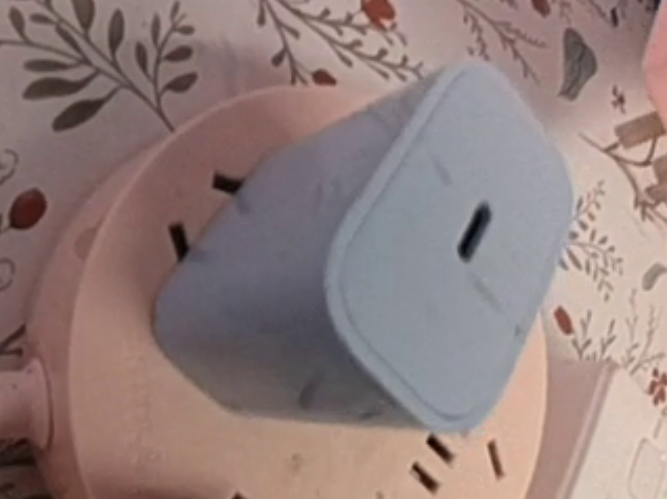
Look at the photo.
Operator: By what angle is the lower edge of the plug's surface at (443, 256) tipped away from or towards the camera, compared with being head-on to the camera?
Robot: 12° towards the camera
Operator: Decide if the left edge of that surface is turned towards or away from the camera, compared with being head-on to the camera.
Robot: towards the camera
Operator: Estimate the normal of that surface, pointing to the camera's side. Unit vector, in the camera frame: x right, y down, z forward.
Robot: (0.57, -0.16, -0.81)
